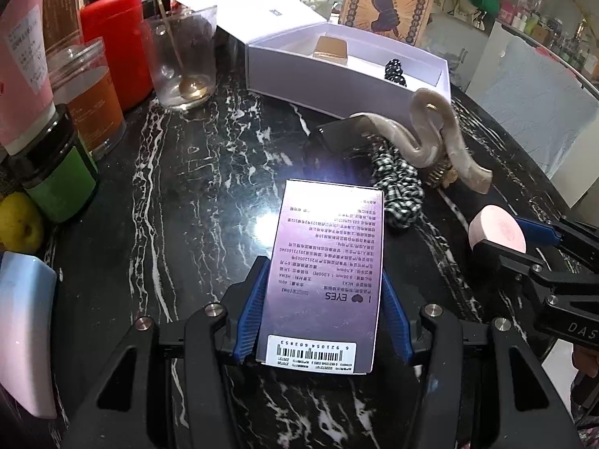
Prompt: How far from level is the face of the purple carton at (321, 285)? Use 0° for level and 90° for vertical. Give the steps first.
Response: Normal (right, down, forward): [-0.03, -0.35, -0.94]
Up: [0.06, -0.54, -0.84]
Result: 13°

